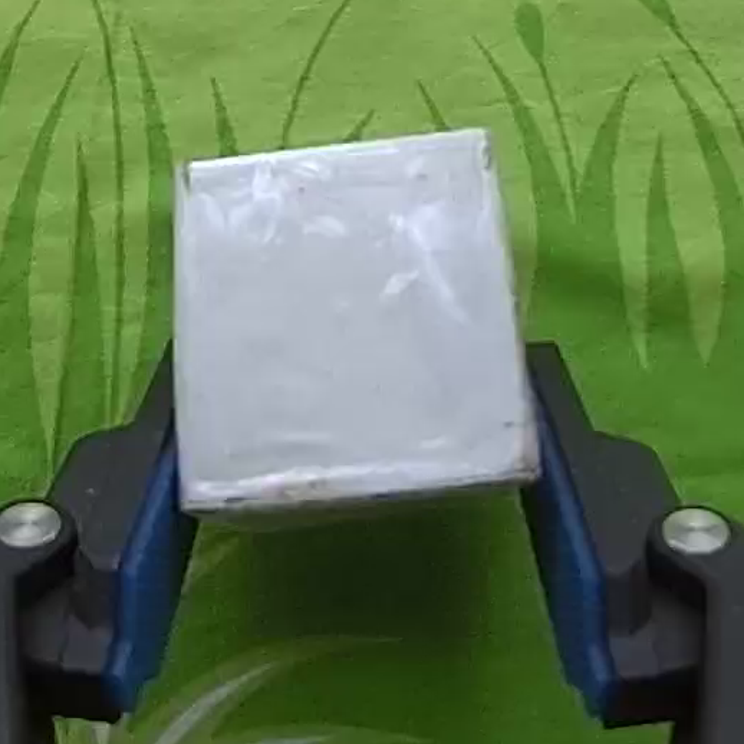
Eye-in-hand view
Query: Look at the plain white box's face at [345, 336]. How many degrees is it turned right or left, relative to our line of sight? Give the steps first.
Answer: Normal (right, down, forward): x=-0.13, y=-0.21, z=-0.97
Result: left by 9°
